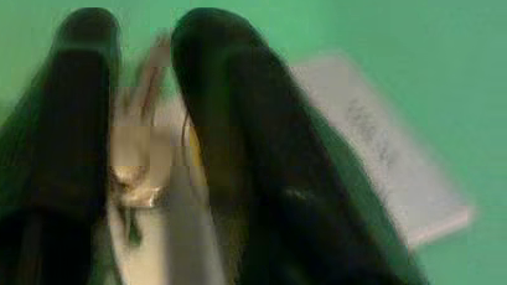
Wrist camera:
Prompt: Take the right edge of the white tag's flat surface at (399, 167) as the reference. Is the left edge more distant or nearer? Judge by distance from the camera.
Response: nearer

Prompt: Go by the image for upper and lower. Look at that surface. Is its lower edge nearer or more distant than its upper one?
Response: nearer

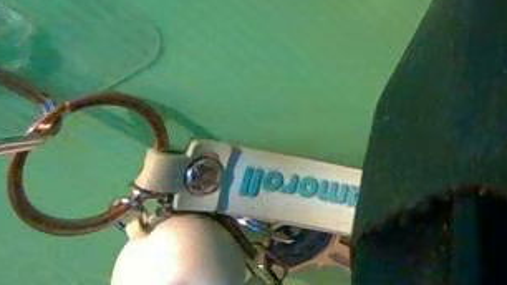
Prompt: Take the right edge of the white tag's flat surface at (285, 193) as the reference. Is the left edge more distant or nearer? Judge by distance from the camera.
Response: nearer

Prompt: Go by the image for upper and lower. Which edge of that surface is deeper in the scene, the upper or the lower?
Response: the lower edge

